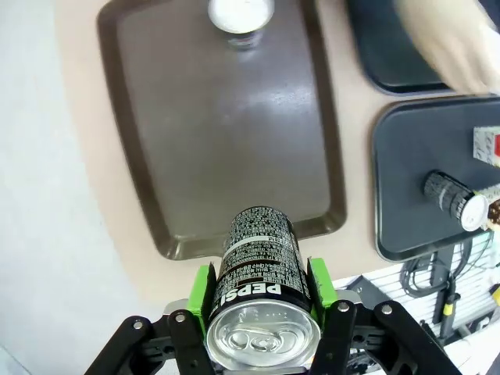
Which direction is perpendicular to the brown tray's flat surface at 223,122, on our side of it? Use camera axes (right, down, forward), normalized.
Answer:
x=-0.01, y=0.34, z=-0.94
